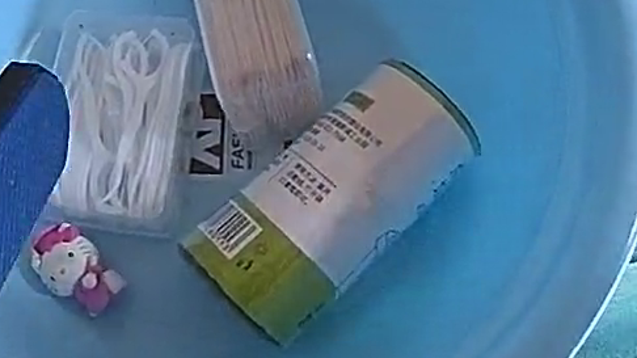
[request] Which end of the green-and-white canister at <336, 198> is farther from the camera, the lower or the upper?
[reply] upper
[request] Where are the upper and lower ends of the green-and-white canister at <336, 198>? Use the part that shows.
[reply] <439, 88> and <230, 303>
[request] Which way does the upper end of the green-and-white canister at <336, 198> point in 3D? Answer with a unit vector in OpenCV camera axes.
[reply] (0.68, -0.71, 0.14)
